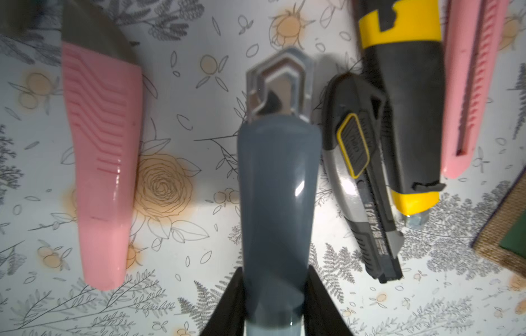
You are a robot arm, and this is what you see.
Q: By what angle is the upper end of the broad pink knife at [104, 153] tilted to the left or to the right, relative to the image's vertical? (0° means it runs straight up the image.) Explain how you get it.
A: Ends: upper [101, 5]; lower [106, 291]
Result: 1° left
